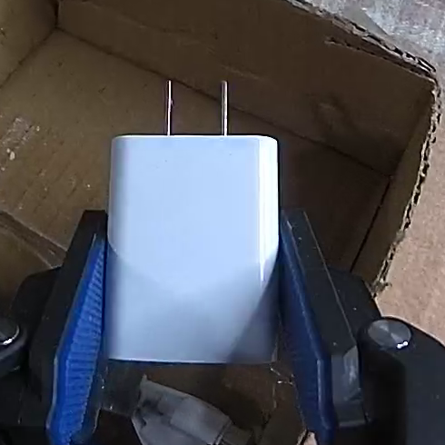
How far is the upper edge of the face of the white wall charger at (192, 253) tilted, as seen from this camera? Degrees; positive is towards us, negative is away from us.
0

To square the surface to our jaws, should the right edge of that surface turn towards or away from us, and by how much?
Turn it 2 deg away from us

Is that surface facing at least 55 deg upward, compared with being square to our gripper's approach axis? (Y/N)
N

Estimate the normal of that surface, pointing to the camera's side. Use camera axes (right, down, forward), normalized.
(0.01, -0.06, -1.00)

